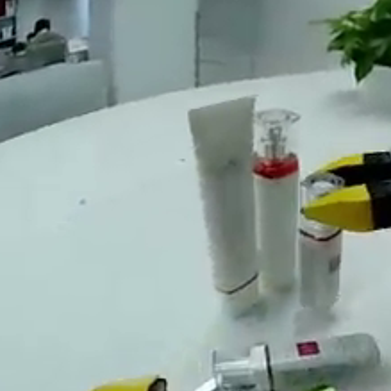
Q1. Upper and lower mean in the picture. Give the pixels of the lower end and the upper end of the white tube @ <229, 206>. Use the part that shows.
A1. <241, 312> and <222, 99>

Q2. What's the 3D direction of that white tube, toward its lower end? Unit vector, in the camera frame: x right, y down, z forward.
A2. (0.12, 0.90, 0.41)

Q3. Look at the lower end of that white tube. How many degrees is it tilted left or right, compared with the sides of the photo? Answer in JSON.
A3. {"direction": "right", "degrees": 5}

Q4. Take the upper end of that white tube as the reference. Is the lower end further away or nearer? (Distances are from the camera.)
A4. Further away

